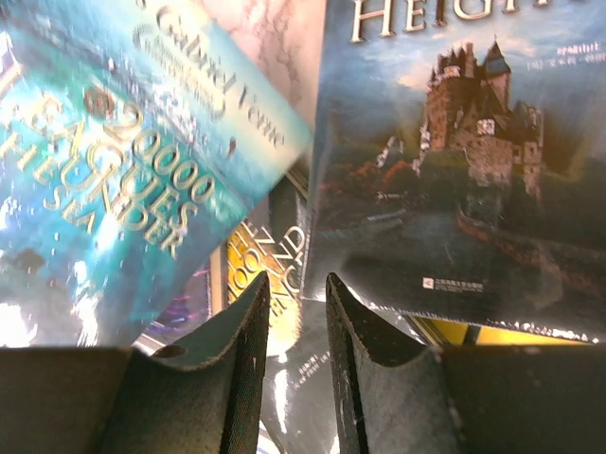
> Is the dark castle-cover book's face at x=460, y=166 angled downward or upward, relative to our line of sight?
Up
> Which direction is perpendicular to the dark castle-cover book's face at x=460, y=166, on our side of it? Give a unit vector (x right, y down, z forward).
x=-0.48, y=-0.12, z=-0.87
